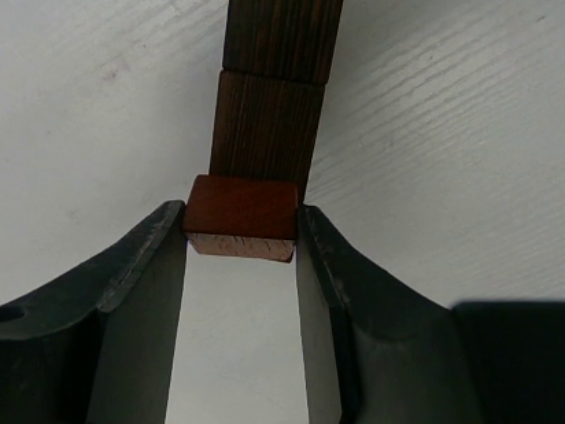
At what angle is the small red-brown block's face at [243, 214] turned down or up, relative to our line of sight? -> Up by 39°
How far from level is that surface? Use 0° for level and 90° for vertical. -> 69°
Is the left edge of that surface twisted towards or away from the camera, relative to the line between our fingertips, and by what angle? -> Towards the camera by 1°
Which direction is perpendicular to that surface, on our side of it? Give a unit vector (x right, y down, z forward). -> x=0.05, y=-0.63, z=-0.77
